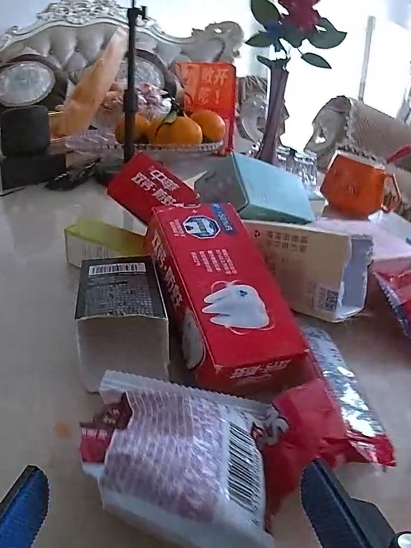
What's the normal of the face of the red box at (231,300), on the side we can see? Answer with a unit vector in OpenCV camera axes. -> (0.19, -0.68, -0.71)
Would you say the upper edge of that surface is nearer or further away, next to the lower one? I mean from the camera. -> Further away
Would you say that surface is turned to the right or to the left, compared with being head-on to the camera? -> To the right
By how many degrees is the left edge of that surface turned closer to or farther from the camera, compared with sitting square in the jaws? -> 6 degrees closer to the camera
